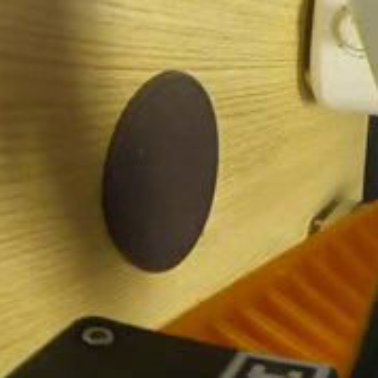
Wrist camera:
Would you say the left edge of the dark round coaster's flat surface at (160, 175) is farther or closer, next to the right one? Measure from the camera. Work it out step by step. Normal (right, down, forward): [0.82, 0.24, -0.52]
Result: Closer.
